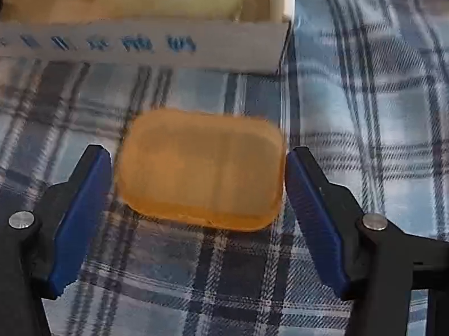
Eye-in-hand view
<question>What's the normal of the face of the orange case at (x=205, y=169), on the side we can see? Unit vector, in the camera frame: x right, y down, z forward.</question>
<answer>(-0.03, -0.21, -0.98)</answer>
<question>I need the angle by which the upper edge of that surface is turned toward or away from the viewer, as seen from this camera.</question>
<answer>12° away</answer>
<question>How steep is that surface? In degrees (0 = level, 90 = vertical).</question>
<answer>6°</answer>
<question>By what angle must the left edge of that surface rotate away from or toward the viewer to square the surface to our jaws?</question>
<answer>Turn it 7° toward the viewer</answer>
